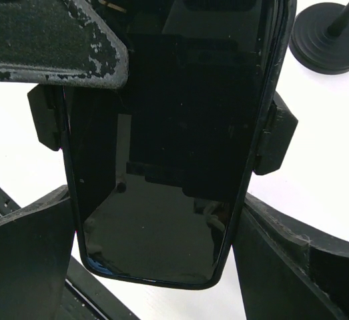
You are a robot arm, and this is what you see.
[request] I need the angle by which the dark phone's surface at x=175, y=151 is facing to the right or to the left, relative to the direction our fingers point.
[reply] to the left by 6 degrees
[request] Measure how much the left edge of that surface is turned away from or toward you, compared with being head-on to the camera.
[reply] away from me by 2 degrees
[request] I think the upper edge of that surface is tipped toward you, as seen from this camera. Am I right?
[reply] yep
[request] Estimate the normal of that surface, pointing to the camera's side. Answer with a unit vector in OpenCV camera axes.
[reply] [-0.04, 0.47, -0.88]
